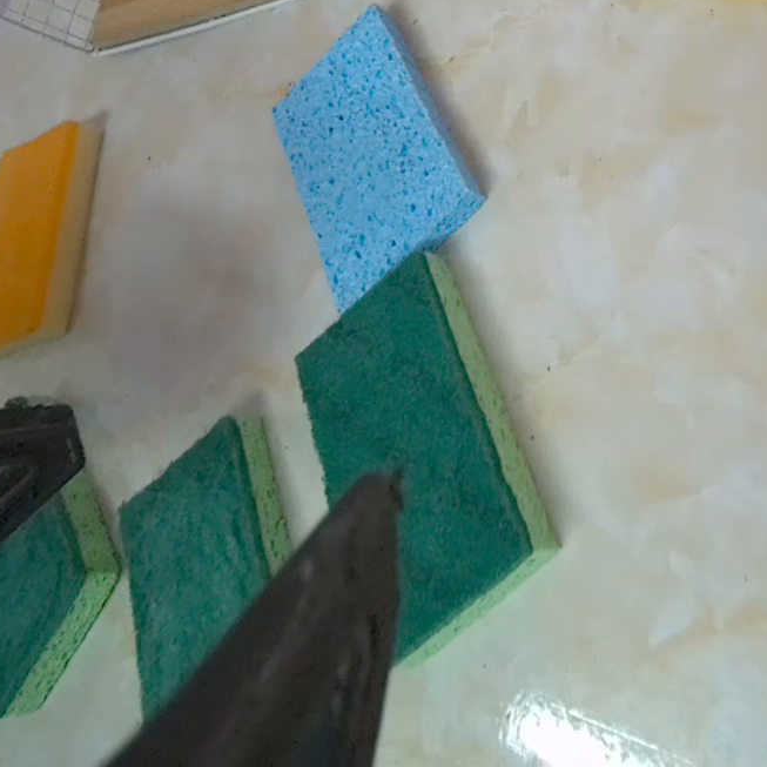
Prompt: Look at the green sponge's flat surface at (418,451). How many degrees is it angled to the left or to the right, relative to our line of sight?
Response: left by 42°

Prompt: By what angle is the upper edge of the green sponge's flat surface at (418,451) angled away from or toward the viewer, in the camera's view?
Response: away by 2°

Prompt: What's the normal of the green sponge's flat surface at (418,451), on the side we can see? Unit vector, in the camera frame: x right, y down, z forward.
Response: x=-0.70, y=-0.09, z=-0.71

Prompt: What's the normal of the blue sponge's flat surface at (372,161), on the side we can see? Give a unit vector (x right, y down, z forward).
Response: x=-0.69, y=-0.07, z=-0.72

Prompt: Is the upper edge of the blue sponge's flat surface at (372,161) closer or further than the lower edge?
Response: further

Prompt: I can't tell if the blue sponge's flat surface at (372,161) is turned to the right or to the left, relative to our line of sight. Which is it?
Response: left

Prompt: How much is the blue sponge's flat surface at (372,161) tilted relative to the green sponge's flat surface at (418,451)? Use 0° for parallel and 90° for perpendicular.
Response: 1°

